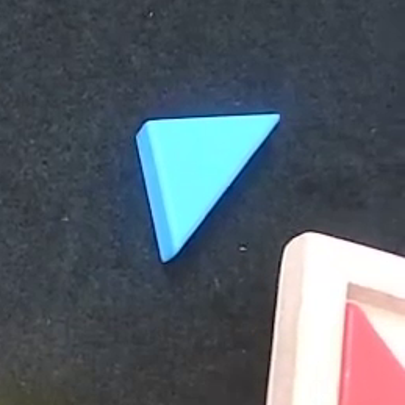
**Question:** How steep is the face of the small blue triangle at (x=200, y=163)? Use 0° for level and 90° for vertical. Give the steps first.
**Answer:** Normal (right, down, forward): (0.34, -0.39, -0.86)
Up: (0.40, -0.41, -0.82)
Result: 4 deg

